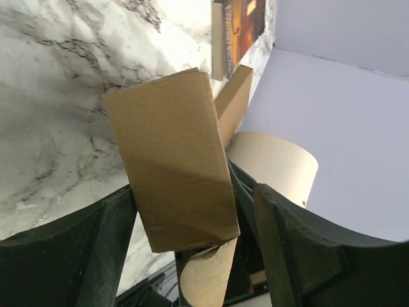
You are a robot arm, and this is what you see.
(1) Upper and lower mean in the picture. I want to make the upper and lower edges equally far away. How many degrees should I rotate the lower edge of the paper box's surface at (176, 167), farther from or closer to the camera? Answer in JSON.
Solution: {"turn": "closer", "degrees": 16}
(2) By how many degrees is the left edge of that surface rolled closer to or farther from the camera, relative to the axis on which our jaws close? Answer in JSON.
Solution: {"direction": "none", "degrees": 0}
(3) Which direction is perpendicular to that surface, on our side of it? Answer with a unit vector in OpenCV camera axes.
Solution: (0.01, 0.22, -0.98)
